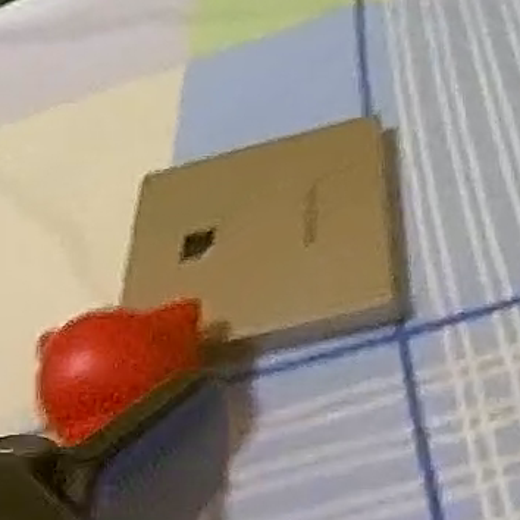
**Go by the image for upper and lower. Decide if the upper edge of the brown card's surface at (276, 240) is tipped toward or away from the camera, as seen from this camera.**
Away.

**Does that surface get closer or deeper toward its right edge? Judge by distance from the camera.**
Closer.

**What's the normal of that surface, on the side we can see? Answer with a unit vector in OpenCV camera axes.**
(-0.36, -0.68, -0.65)

